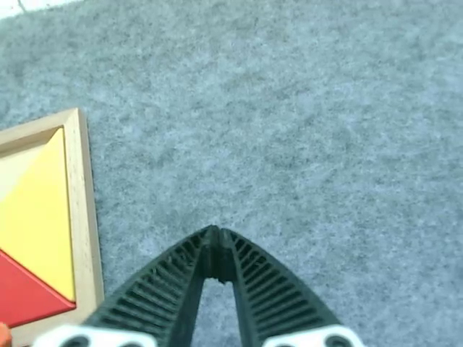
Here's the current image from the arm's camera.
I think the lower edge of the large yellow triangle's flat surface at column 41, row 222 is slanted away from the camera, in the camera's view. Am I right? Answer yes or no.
no
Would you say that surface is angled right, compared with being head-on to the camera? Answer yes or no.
no
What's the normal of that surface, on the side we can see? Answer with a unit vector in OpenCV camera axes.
(-0.16, -0.37, -0.92)
